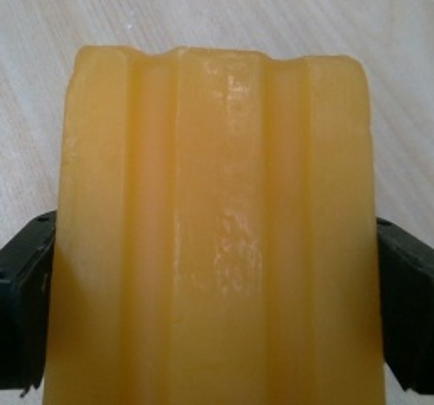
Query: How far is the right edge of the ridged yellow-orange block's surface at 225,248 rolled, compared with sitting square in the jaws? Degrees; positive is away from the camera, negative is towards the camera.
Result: 0
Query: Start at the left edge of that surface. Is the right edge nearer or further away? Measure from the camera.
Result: Further away.
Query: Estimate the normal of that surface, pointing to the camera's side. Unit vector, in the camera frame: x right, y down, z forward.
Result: [0.13, -0.09, -0.99]
